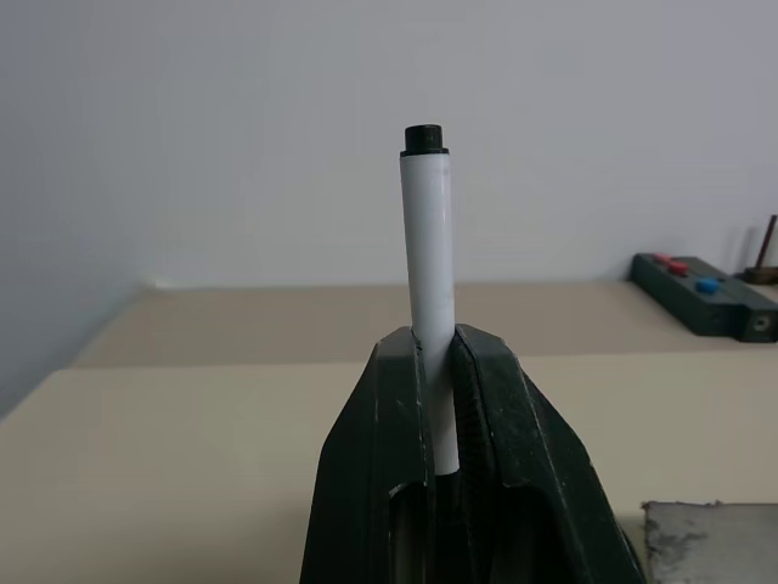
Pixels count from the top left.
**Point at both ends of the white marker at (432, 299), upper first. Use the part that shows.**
(420, 125) and (444, 474)

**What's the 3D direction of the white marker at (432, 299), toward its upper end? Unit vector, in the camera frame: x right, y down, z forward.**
[-0.08, -0.99, -0.09]

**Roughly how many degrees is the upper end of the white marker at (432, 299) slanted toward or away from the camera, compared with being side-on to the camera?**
7° toward

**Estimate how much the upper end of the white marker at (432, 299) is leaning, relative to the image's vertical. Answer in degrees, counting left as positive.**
4

